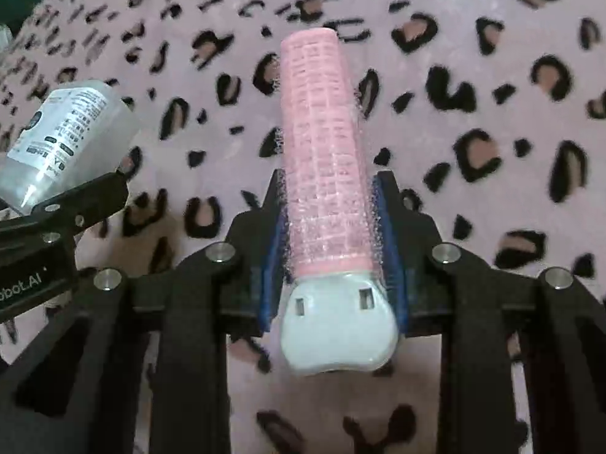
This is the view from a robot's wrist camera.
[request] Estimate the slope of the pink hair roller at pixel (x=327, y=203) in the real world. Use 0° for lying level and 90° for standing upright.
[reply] 2°
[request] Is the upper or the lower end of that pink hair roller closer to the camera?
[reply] the lower end
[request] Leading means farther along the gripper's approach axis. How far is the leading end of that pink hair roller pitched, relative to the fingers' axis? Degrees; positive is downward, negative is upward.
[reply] -38
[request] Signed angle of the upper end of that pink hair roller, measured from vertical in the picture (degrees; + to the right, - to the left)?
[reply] -7
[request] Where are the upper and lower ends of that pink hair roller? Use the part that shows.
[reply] (x=309, y=29) and (x=348, y=373)
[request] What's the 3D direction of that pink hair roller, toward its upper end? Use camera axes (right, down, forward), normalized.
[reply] (-0.08, -0.96, 0.26)
